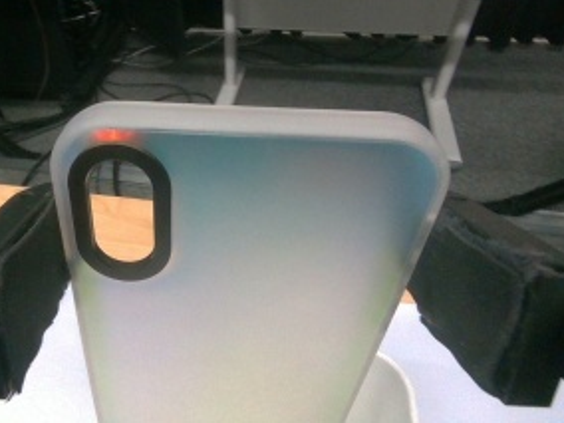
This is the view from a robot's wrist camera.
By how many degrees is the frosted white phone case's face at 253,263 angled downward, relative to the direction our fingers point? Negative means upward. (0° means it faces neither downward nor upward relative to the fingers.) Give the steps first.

Normal (right, down, forward): [0.15, 0.54, -0.83]
Fingers: [-0.20, -0.35, 0.91]
Result: 12

